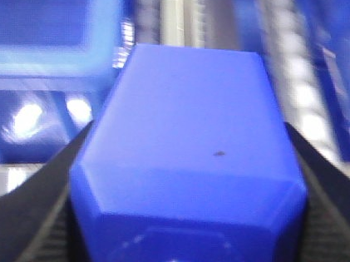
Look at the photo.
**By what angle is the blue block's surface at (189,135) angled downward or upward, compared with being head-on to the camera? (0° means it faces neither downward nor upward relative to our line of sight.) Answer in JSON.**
{"direction": "up", "degrees": 54}

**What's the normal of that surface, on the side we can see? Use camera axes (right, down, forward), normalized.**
x=0.02, y=-0.81, z=-0.59

